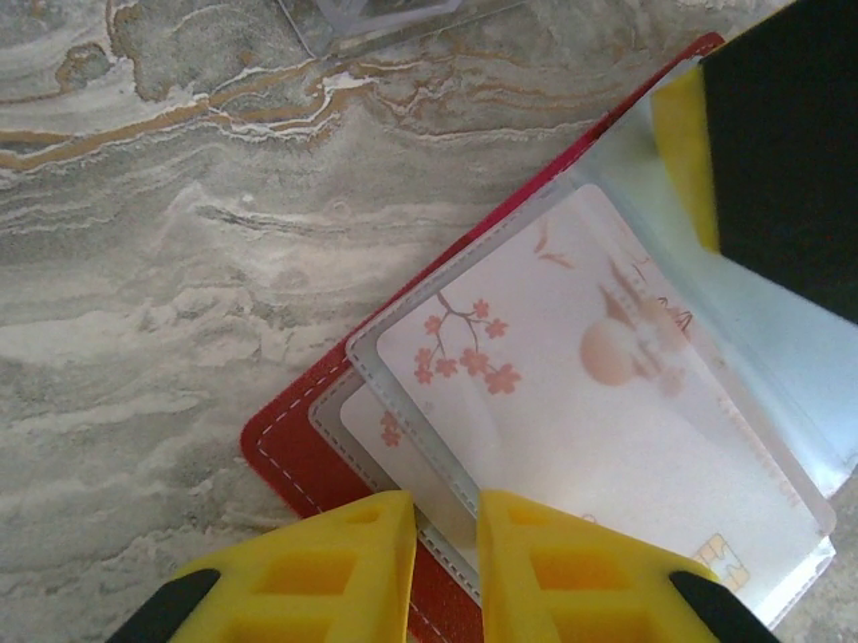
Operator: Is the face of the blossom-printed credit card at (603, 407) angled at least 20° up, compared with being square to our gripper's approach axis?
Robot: yes
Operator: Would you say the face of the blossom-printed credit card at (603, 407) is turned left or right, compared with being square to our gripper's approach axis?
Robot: right
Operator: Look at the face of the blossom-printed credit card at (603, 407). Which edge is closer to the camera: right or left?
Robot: left
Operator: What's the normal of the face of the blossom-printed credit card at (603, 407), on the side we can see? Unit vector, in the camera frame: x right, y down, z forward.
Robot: (0.20, -0.12, -0.97)
